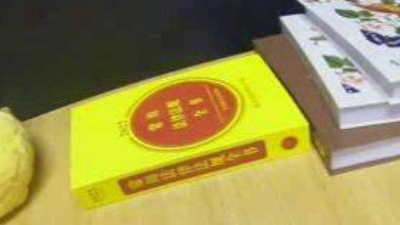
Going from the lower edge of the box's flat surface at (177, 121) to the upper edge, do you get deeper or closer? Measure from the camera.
deeper
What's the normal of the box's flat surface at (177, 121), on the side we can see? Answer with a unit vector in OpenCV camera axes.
x=-0.23, y=-0.79, z=-0.57
